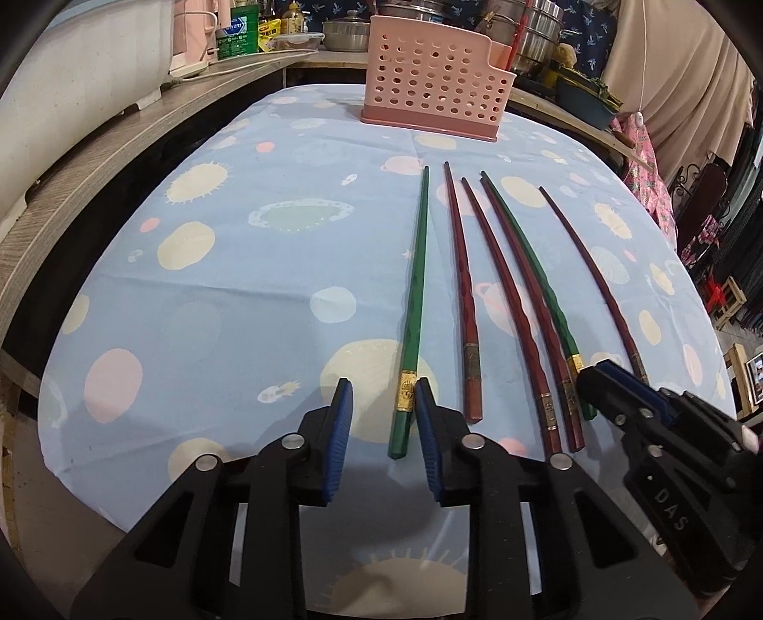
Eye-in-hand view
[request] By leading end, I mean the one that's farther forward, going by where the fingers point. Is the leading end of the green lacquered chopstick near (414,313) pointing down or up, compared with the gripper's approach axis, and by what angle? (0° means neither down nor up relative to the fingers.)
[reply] 39° up
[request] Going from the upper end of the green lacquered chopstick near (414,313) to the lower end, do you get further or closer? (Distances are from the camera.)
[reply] closer
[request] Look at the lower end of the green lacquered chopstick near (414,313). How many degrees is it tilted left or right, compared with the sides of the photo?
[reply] 6° left
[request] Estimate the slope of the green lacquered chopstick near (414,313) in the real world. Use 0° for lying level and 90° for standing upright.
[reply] 0°
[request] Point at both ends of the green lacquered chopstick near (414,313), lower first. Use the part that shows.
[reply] (397,459) and (425,166)
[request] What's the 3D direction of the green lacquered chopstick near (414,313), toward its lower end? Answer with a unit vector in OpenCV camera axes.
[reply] x=-0.14, y=0.81, z=-0.57
